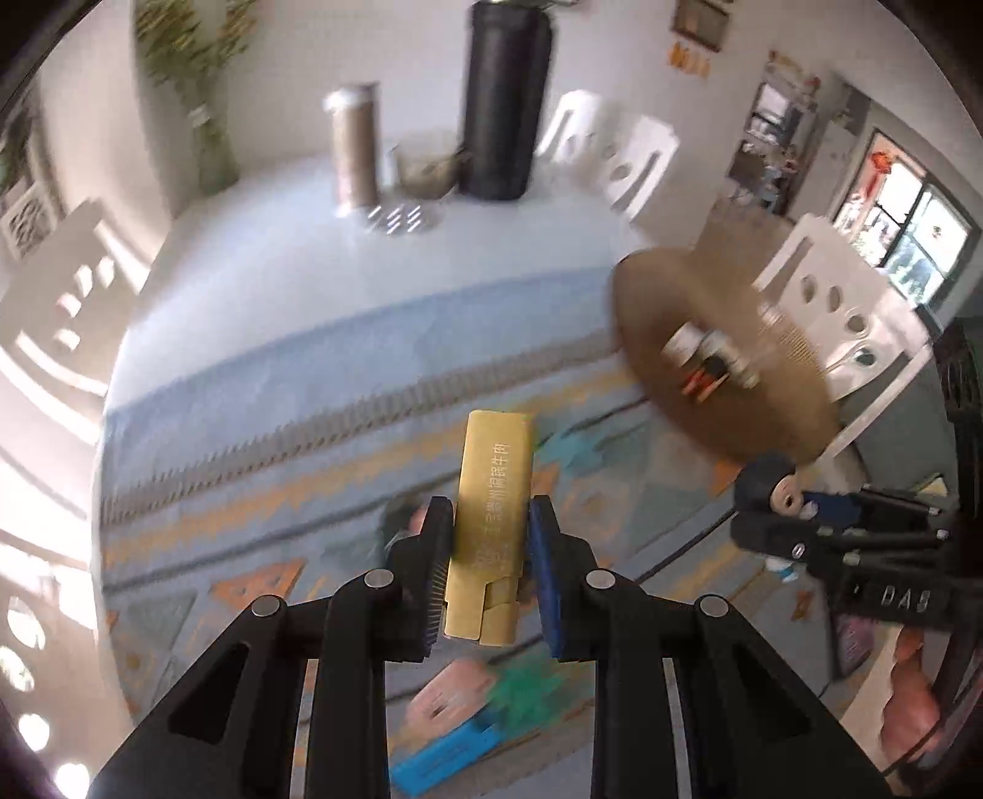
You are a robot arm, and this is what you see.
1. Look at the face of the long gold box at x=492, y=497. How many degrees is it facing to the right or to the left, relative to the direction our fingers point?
Left by 2 degrees.
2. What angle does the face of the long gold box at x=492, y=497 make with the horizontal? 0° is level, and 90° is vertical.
10 degrees.
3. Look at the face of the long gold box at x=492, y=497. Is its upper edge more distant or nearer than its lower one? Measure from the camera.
More distant.
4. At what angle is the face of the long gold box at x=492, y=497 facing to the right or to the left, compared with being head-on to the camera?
0 degrees.
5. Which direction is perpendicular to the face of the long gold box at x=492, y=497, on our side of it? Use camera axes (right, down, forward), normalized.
(0.00, -0.45, -0.89)
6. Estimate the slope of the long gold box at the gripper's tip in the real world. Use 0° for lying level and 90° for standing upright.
11 degrees.
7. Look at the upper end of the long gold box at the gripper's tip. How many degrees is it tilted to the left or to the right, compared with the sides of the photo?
Right by 7 degrees.
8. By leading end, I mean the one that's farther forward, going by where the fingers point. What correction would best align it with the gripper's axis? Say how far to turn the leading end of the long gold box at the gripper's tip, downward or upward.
Turn it down by 52 degrees.
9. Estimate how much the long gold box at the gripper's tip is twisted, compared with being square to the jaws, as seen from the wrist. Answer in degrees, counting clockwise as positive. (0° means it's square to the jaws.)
9
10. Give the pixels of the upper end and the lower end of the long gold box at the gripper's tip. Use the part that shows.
x=504, y=411 and x=476, y=645
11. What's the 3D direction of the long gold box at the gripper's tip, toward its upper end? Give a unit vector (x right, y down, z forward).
(0.11, -0.90, 0.41)
